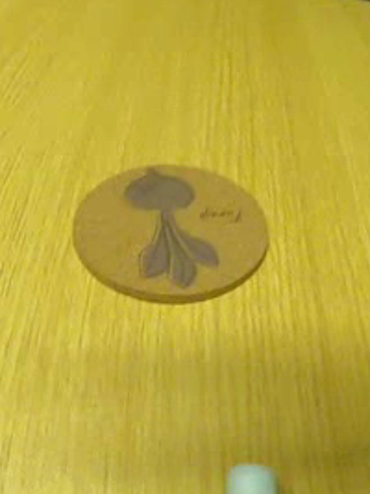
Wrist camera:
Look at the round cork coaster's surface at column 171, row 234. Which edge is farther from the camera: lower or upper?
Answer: upper
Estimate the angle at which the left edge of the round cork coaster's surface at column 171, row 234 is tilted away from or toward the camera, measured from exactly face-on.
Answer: toward by 2°
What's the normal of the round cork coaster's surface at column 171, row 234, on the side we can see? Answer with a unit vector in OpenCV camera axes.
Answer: [0.04, -0.68, -0.73]
